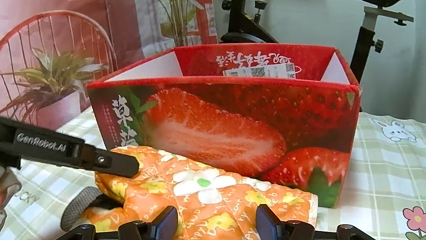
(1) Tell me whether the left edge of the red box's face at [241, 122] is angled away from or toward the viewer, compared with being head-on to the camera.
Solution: Away from the viewer.
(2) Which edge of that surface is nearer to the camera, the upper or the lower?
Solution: The upper edge.
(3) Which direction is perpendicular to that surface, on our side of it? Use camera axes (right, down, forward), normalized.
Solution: [-0.39, 0.42, -0.82]
